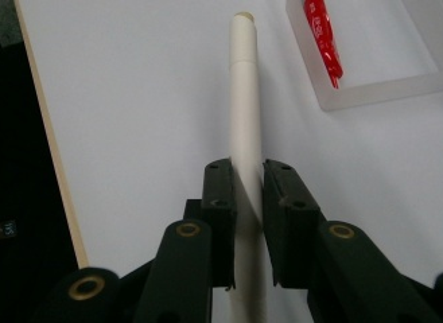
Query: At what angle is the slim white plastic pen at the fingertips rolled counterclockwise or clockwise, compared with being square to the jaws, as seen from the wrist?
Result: 1 deg counterclockwise
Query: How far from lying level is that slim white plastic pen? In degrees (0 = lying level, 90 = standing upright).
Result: 4 deg
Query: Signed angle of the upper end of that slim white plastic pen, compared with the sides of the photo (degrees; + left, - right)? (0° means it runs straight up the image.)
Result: 2
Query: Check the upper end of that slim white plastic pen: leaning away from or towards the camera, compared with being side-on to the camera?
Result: Away from the camera
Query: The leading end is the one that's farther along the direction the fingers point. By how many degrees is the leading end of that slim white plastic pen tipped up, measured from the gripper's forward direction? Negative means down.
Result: 57
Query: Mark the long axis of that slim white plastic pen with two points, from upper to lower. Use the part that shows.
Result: x=241, y=13 and x=253, y=322
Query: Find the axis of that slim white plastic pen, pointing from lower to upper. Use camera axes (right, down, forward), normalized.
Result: x=-0.01, y=-0.97, z=0.26
